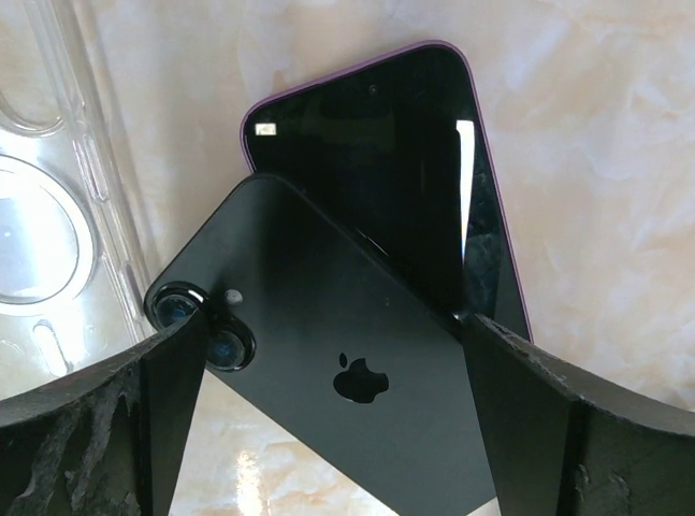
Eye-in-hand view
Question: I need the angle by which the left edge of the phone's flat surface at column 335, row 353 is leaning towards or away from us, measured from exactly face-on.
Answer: 0 degrees

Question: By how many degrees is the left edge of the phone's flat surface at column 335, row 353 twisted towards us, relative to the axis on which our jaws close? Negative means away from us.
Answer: 1

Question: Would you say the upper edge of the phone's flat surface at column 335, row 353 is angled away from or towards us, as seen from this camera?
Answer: Towards

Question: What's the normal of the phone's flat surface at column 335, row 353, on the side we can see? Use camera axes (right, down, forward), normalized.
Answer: [0.03, 0.36, -0.93]

